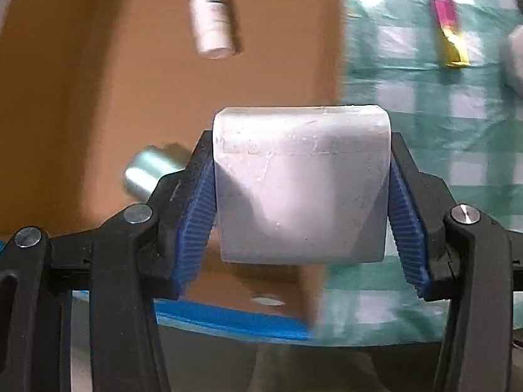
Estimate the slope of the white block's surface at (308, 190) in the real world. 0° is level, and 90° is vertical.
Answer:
17°
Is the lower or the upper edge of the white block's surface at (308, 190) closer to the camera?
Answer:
the upper edge
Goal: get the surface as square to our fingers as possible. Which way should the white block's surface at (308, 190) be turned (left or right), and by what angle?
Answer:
0°
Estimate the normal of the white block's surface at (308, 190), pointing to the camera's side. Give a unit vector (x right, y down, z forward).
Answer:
(-0.08, 0.32, -0.94)
